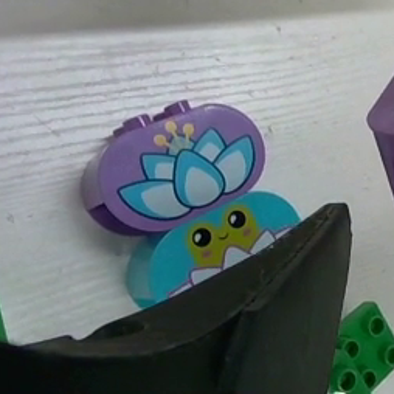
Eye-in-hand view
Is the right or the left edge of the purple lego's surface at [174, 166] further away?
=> Right
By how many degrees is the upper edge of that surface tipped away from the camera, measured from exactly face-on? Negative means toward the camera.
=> 9
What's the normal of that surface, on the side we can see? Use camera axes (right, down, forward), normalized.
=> x=0.31, y=-0.11, z=-0.94
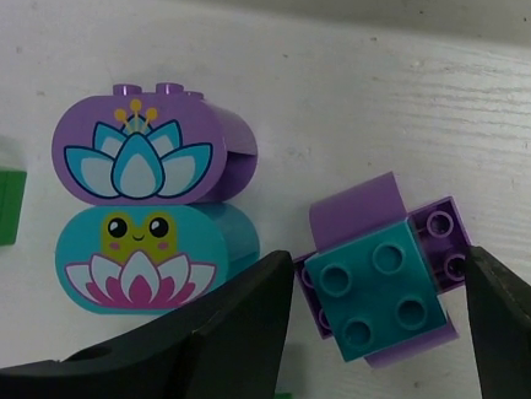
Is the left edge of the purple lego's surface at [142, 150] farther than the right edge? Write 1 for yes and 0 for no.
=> 1
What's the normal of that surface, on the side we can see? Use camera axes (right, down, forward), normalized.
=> x=-0.31, y=0.03, z=-0.95
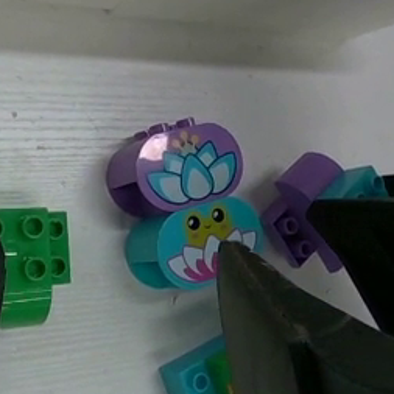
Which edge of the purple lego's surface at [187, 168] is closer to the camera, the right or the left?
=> Left
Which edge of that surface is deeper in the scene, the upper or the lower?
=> Upper
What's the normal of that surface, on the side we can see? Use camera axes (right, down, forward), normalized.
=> x=0.55, y=-0.13, z=-0.82
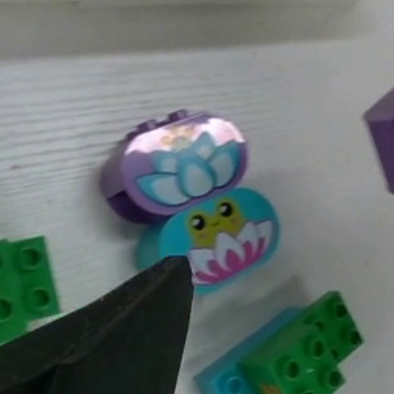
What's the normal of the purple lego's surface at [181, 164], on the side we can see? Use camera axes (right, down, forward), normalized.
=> x=0.39, y=-0.18, z=-0.90
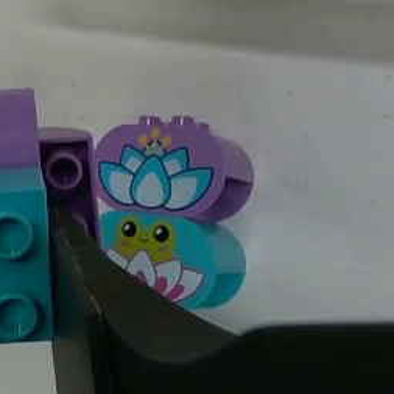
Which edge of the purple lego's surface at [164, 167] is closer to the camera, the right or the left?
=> Right
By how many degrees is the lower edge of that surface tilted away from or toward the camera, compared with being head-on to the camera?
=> 8° toward
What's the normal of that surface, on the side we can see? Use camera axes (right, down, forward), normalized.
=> x=-0.41, y=-0.09, z=-0.91
